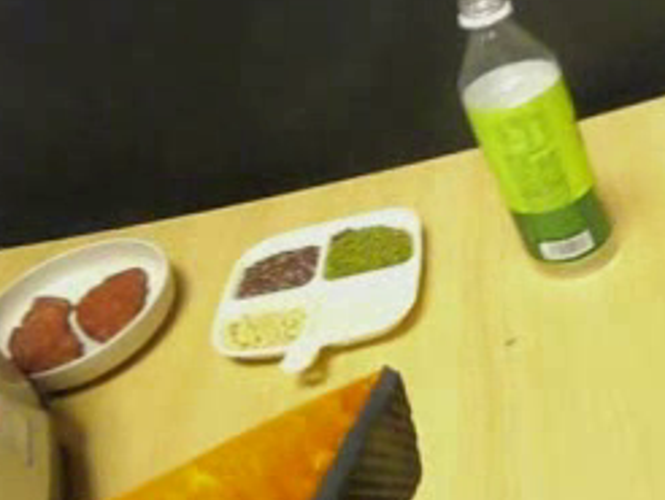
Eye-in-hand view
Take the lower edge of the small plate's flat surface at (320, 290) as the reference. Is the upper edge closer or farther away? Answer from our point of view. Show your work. Normal (right, down, forward): [-0.41, -0.76, -0.50]
Result: Farther away.
